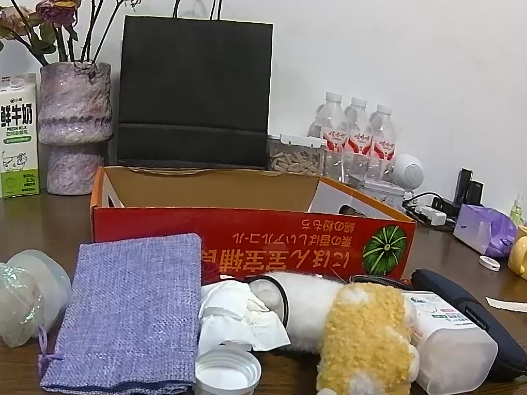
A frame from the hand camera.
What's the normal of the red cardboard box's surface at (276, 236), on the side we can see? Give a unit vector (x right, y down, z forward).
x=0.34, y=0.27, z=-0.90
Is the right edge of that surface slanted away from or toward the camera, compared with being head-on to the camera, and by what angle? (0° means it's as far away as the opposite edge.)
Away from the camera by 23°.
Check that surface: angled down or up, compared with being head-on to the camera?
Down.
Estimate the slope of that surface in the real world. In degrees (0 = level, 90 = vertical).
88°.
